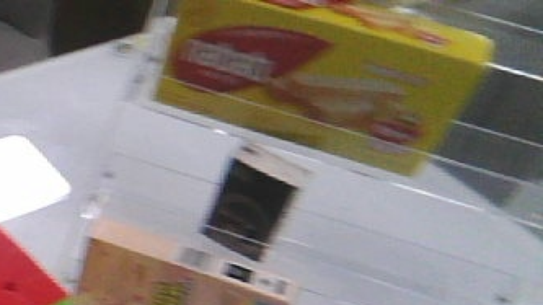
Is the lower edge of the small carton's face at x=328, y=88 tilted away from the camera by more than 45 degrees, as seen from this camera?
no
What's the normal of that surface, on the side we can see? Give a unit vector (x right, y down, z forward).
[-0.16, 0.52, -0.84]
